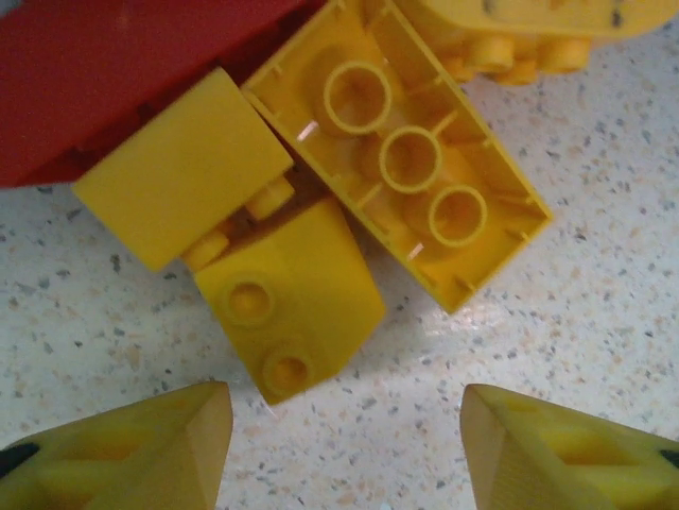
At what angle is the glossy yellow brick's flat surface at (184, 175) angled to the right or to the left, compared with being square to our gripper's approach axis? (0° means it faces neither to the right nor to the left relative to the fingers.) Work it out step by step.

Normal (right, down, forward): x=0.16, y=0.27, z=-0.95
Fingers: x=0.02, y=-0.46, z=0.89
Result: Right by 11°.

